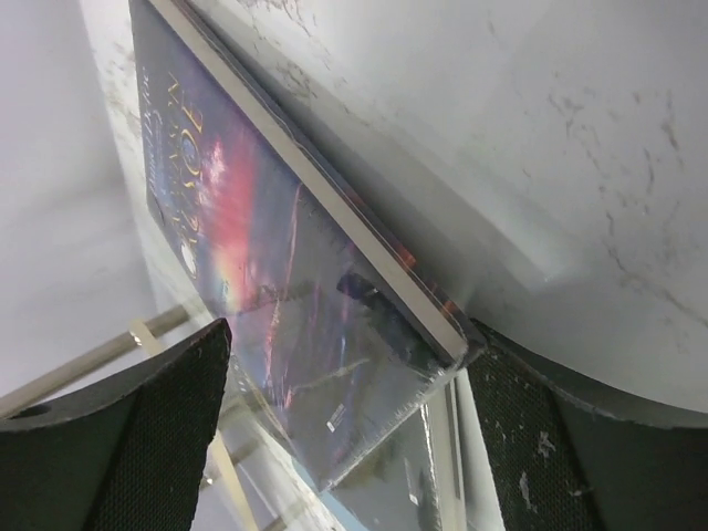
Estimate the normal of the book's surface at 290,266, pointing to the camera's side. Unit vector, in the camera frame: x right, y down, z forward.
x=-0.74, y=0.32, z=-0.59

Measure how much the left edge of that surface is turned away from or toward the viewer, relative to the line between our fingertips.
48 deg away

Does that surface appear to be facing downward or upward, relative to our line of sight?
Down

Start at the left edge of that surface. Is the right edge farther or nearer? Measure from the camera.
Nearer

